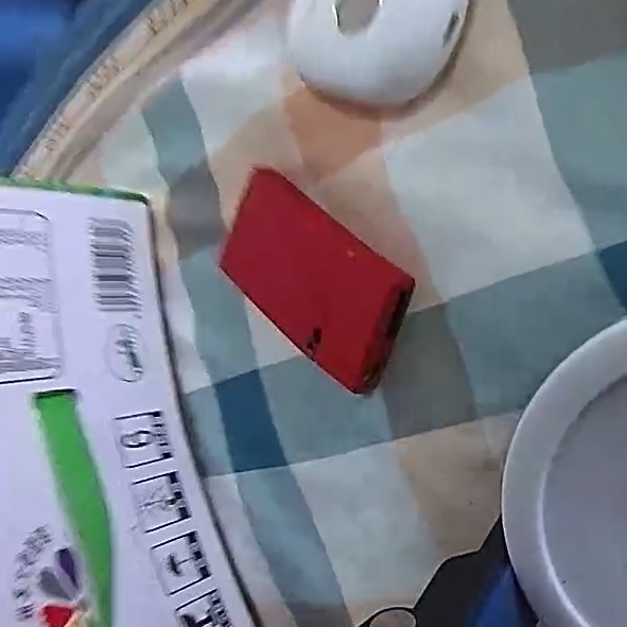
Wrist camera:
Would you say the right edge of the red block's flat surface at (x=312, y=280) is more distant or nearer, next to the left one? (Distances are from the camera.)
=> nearer
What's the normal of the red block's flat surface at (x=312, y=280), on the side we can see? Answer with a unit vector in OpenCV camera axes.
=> (-0.71, 0.04, -0.71)
